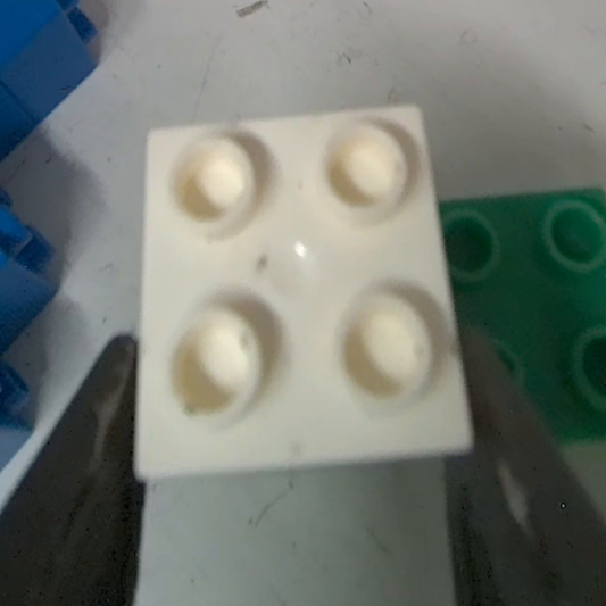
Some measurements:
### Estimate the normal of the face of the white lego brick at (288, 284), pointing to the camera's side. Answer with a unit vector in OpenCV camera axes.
[-0.05, -0.12, -0.99]

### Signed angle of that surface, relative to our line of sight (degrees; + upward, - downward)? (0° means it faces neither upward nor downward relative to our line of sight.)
8

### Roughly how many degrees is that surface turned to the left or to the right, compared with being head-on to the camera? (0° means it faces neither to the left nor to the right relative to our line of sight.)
left by 4°

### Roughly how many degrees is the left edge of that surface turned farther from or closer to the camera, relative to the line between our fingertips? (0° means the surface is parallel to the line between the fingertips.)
farther by 3°

